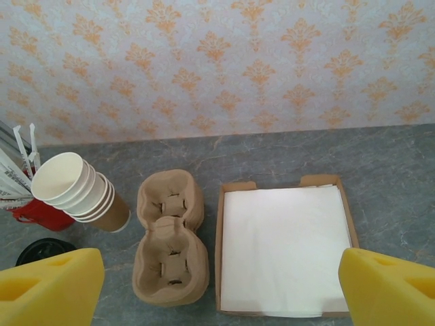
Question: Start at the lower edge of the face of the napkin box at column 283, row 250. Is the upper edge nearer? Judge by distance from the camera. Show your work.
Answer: Normal (right, down, forward): (-0.21, -0.57, -0.79)
Result: no

